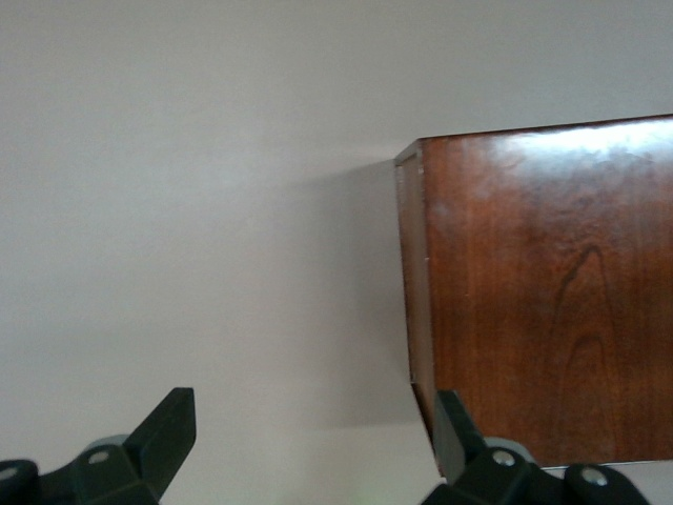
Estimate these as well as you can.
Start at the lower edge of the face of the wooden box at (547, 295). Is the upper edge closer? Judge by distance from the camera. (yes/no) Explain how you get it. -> Normal (right, down, forward): x=-0.03, y=0.13, z=-0.99
Result: yes
